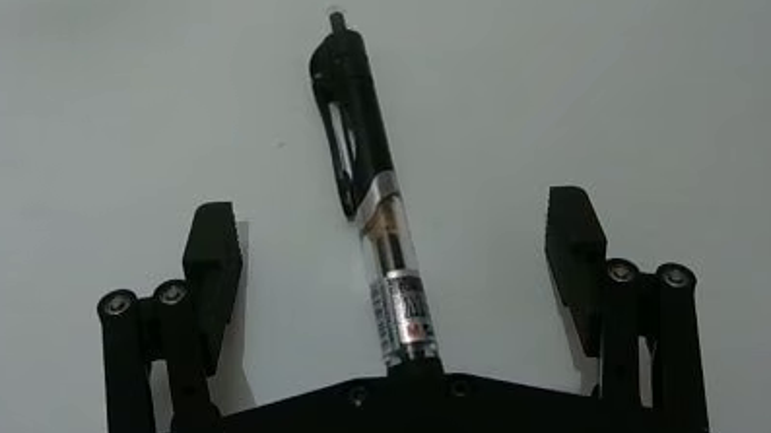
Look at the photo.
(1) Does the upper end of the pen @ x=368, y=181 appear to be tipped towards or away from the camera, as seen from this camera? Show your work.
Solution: Ends: upper x=320, y=15; lower x=421, y=364
Axis, lower to upper (right, down, forward): x=-0.27, y=-0.88, z=0.38
Result: away from the camera
